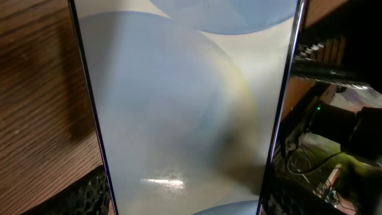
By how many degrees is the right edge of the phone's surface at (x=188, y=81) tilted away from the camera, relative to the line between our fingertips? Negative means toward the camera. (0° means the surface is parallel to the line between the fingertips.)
1
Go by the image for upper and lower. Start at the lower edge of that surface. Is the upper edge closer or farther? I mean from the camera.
closer
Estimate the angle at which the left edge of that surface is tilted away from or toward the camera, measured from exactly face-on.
1° toward the camera
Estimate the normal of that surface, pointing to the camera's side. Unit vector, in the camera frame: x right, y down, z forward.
(0.02, 0.38, -0.92)
